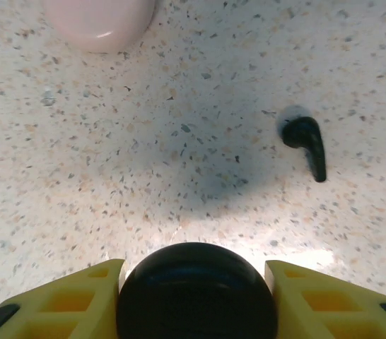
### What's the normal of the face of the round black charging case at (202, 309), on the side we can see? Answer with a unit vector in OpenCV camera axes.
x=-0.04, y=0.14, z=-0.99

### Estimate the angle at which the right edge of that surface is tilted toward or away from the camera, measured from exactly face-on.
Toward by 1°.

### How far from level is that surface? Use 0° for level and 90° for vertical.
5°.

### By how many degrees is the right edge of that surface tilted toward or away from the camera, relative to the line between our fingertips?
Toward by 2°.

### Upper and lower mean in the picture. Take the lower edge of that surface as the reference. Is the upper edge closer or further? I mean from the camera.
Closer.

